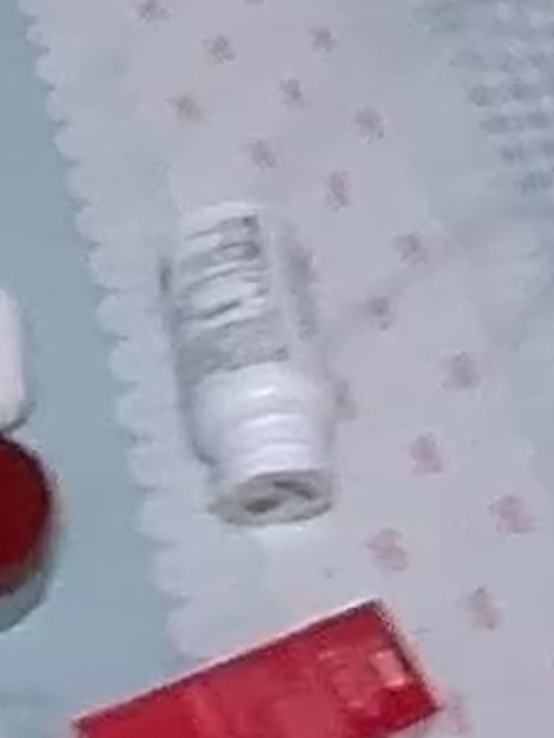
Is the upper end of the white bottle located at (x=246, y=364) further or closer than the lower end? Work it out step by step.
Ends: upper (x=208, y=206); lower (x=282, y=523)
Axis, lower to upper (right, down, forward): [-0.21, -0.89, 0.41]
Result: further
